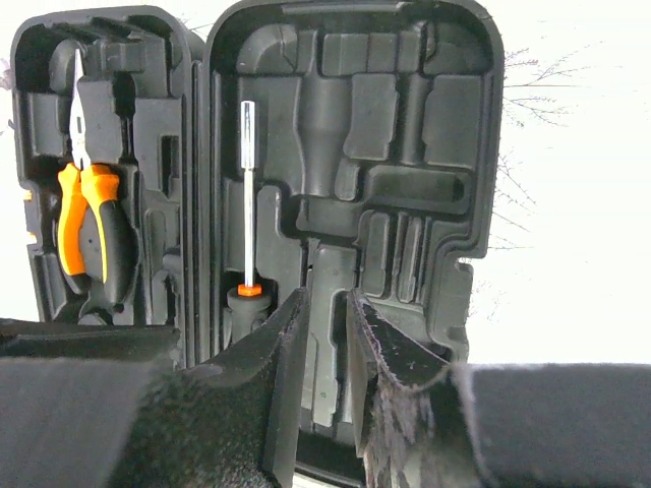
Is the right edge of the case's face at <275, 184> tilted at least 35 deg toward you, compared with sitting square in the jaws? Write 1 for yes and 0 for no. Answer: 0
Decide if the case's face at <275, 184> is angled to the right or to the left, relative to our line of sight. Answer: to the left
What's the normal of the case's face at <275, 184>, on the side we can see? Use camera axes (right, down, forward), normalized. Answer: (-0.36, 0.17, -0.92)
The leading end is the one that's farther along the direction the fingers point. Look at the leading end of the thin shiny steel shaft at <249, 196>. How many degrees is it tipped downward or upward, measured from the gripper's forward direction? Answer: upward by 53 deg
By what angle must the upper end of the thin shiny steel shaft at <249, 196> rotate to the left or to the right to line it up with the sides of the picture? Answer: turn it to the right by 1 deg
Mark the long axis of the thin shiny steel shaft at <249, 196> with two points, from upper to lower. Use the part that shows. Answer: <247, 101> and <251, 286>
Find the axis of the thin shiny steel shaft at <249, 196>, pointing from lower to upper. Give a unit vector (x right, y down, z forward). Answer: (0.02, -0.97, -0.22)
